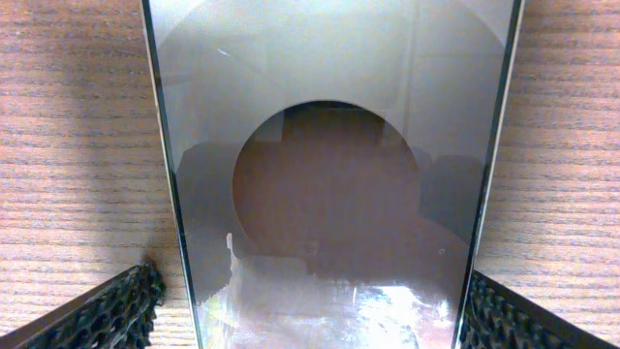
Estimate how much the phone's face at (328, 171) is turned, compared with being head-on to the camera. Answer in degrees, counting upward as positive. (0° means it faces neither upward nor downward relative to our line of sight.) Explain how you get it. Normal (right, down, forward): (-0.01, 0.32, -0.95)
Result: -18
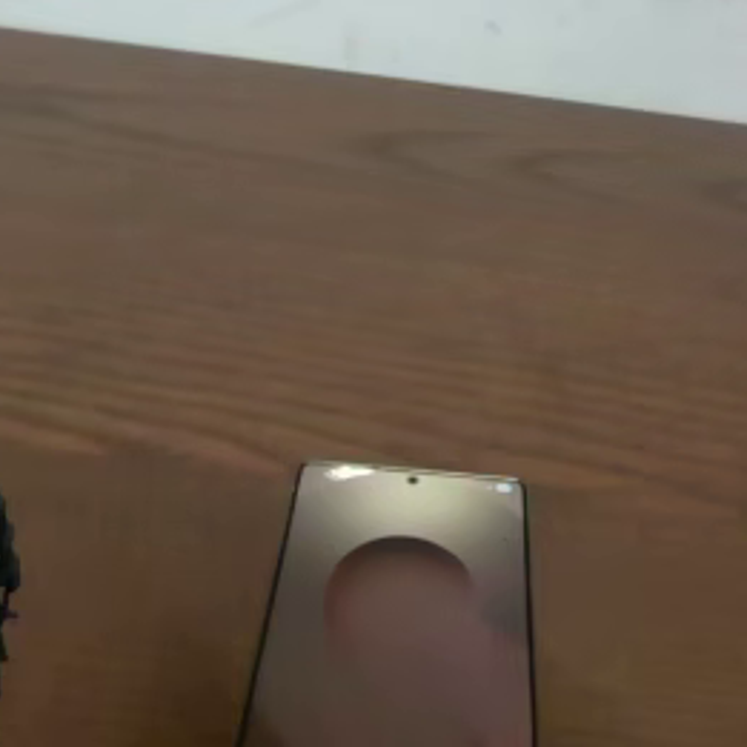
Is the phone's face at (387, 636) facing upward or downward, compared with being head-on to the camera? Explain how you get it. Normal (right, down, forward): (0.07, -0.74, -0.66)
Result: Upward
